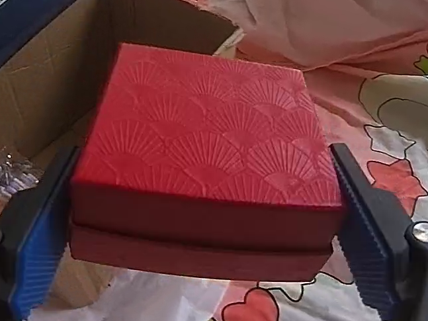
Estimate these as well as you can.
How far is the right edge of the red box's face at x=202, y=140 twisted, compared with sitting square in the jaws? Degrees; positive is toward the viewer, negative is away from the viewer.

-8

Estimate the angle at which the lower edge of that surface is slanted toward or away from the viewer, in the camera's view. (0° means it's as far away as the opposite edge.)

toward the viewer by 45°

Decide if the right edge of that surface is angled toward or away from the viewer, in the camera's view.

away from the viewer

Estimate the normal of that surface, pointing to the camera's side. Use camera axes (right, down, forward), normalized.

(0.16, -0.67, -0.72)

